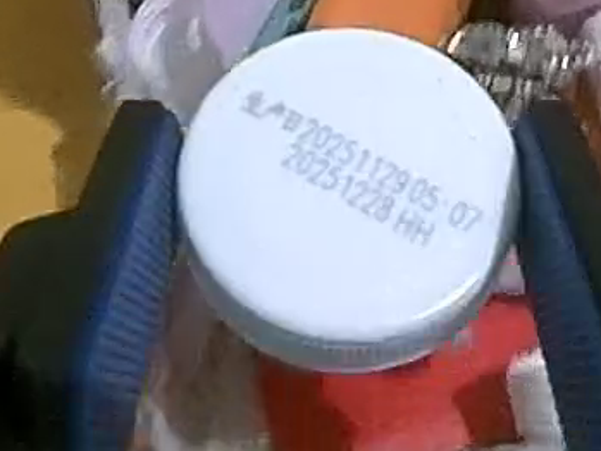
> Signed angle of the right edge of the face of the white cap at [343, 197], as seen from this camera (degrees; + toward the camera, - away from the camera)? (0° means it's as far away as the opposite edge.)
-2
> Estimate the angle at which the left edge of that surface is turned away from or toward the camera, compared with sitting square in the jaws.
1 degree toward
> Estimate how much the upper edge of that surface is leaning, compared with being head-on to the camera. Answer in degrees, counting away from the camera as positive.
20
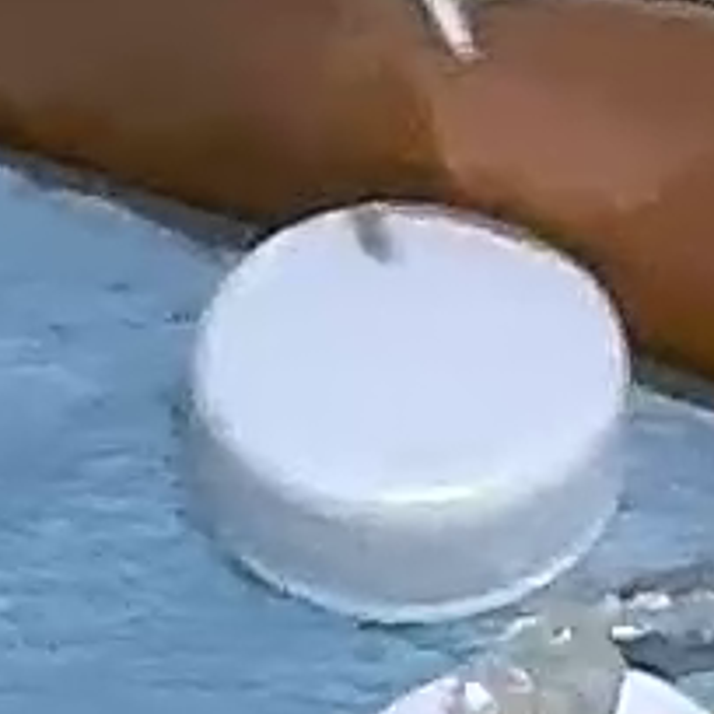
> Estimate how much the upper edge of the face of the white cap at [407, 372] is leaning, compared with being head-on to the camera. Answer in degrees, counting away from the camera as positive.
40
